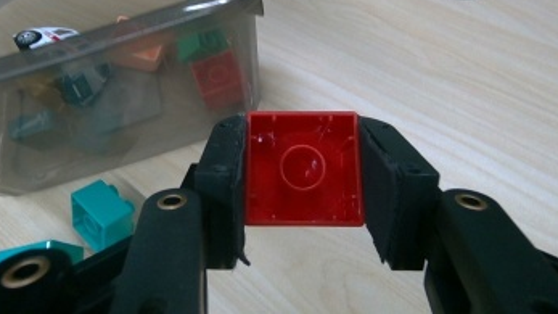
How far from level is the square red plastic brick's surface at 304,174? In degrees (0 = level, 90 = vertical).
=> 11°
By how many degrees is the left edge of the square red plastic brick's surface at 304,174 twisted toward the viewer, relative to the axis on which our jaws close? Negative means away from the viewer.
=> -5
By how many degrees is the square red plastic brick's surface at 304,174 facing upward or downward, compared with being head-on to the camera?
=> up by 8°
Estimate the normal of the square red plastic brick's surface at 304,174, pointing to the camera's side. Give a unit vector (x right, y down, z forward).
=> (-0.05, -0.18, -0.98)
